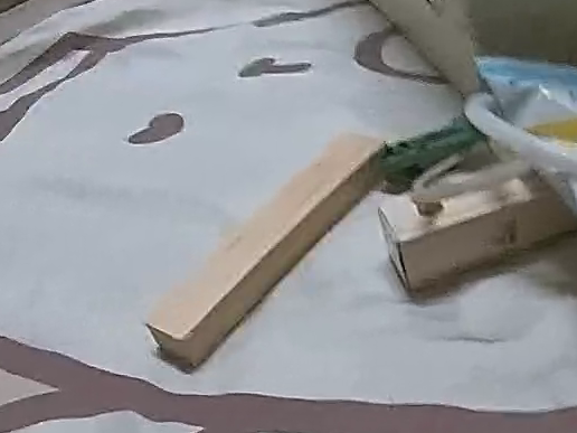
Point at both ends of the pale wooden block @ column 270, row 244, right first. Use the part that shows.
column 379, row 141 and column 166, row 353
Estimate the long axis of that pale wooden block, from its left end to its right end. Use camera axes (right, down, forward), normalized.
x=0.62, y=-0.61, z=0.50
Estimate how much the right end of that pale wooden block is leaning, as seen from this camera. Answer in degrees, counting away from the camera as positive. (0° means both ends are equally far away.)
29
